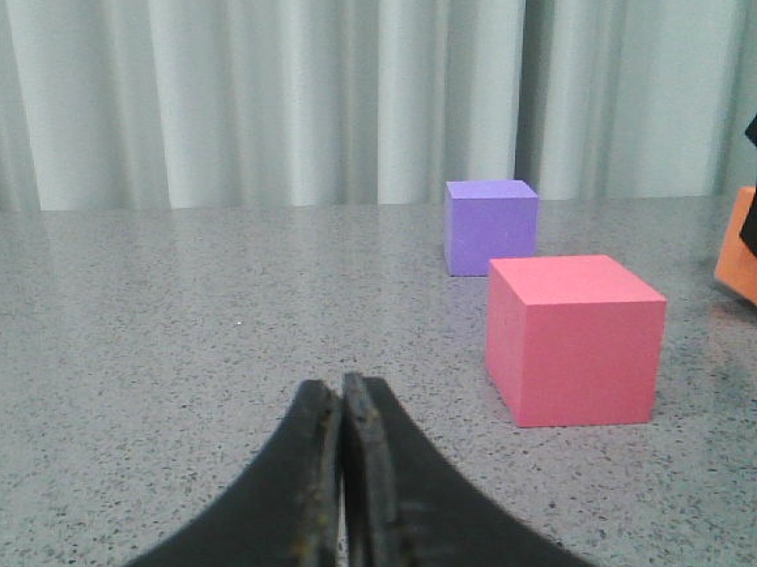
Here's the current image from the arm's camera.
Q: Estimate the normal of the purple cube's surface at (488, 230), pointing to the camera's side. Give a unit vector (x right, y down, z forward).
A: (0.00, 0.36, -0.93)
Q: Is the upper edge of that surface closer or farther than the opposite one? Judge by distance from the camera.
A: closer
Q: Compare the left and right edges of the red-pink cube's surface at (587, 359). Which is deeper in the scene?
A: right
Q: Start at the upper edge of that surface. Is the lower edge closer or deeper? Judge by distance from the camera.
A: deeper
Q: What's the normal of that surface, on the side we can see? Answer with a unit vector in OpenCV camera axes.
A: (0.07, 0.36, -0.93)
